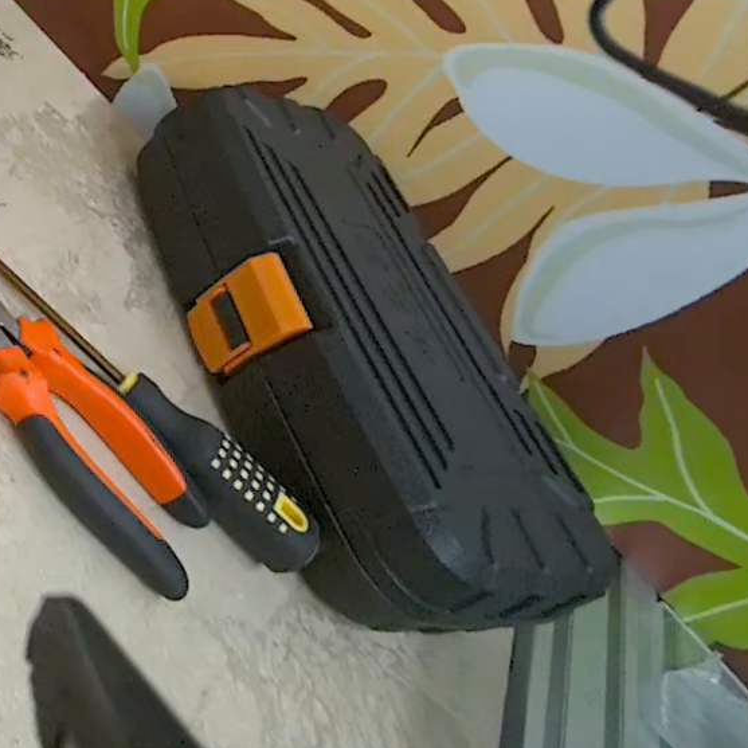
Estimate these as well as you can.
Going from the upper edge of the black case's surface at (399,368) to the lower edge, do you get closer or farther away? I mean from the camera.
Closer.
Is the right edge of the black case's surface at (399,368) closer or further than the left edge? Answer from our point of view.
Further.
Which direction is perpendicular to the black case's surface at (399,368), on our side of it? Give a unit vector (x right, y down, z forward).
x=0.75, y=-0.48, z=-0.46
